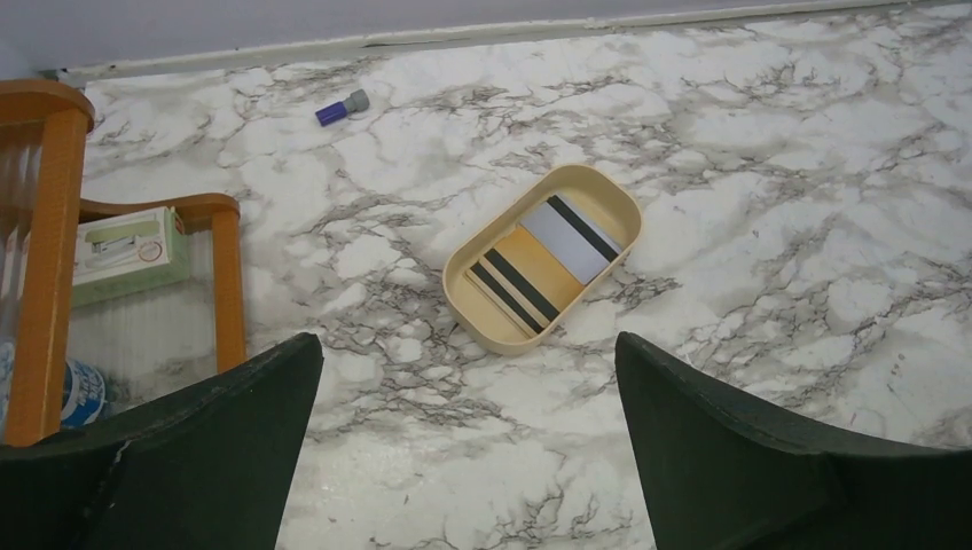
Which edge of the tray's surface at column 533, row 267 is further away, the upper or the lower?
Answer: Upper.
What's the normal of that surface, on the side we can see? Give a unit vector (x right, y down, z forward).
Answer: (0.03, -0.39, -0.92)
